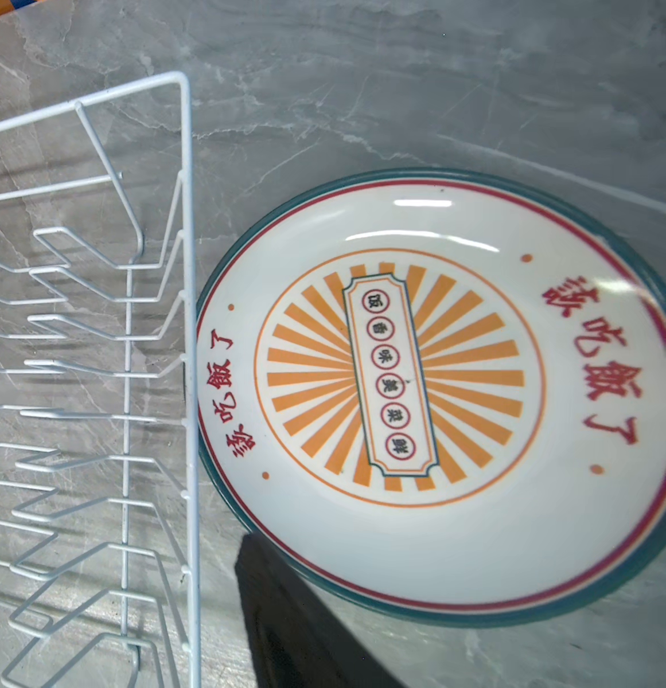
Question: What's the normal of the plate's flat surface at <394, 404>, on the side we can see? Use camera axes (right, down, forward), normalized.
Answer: [0.17, -0.12, -0.98]

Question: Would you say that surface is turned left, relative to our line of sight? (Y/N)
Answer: N

